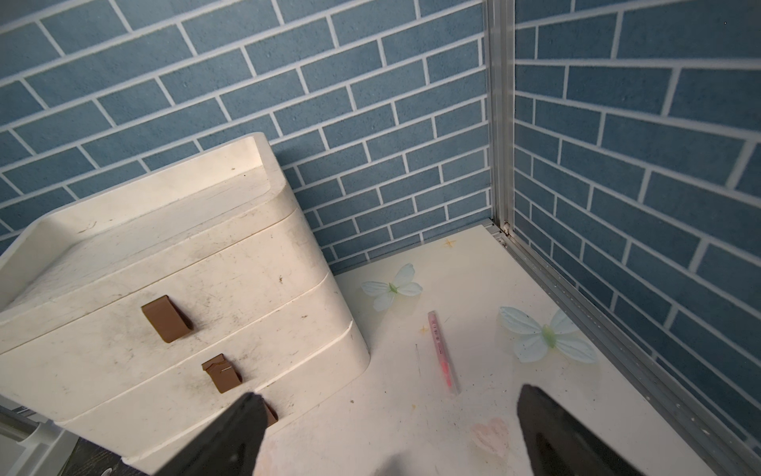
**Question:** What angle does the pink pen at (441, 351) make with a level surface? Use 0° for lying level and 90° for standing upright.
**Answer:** 1 deg

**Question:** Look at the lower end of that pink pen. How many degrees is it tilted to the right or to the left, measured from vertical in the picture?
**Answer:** To the right by 16 deg

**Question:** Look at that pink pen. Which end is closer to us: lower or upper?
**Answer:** The lower end

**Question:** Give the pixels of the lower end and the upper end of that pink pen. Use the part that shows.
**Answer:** (453, 395) and (430, 311)

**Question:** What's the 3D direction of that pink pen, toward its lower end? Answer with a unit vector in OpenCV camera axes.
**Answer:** x=0.08, y=0.56, z=-0.83

